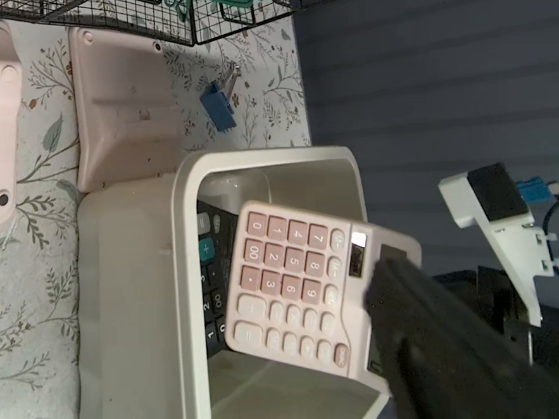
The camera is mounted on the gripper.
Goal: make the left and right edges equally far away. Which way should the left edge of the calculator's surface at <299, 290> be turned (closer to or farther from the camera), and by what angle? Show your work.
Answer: Normal (right, down, forward): (0.06, 0.02, -1.00)
Result: turn it 5° farther from the camera
